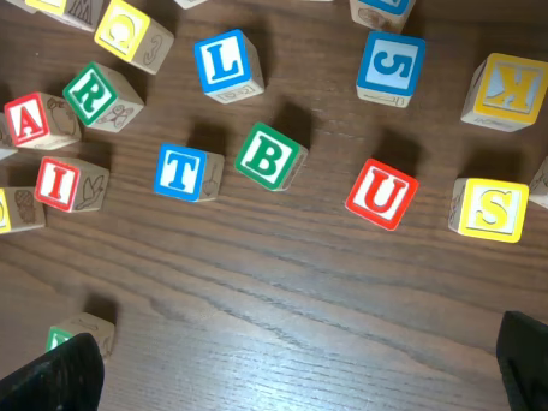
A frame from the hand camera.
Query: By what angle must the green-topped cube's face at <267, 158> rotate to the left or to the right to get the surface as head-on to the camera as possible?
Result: turn it to the right by 15°
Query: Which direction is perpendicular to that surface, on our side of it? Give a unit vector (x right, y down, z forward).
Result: [-0.25, 0.05, -0.97]
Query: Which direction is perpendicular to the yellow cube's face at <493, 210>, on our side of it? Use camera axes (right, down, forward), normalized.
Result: [-0.25, 0.05, -0.97]
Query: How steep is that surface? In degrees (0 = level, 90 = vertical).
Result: 0°
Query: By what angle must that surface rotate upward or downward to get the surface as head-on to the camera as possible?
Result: turn it upward by 4°
